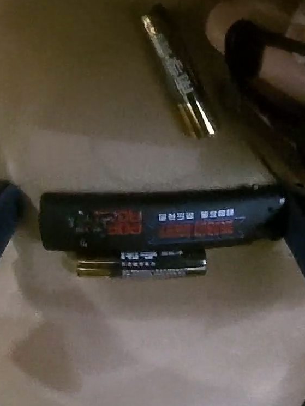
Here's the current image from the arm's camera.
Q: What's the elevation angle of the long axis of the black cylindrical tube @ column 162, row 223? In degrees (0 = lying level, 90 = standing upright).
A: 2 degrees.
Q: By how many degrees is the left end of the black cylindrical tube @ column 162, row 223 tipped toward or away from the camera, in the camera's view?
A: 3 degrees toward.
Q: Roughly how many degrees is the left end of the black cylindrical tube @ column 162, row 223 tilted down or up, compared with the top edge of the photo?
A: 3 degrees down.
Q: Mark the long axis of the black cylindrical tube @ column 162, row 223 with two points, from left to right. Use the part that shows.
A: column 37, row 224 and column 286, row 209
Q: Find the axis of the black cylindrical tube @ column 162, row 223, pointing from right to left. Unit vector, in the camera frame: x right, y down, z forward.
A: x=-1.00, y=0.05, z=-0.02
